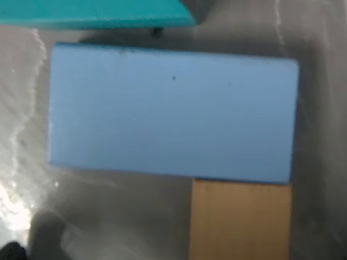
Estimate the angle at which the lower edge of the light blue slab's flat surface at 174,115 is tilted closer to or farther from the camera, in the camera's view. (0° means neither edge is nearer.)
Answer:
Farther by 10 degrees.
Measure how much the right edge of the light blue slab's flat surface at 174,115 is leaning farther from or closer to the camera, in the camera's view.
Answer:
0 degrees.
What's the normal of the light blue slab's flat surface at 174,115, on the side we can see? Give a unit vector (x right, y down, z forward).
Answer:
x=-0.01, y=0.21, z=-0.98
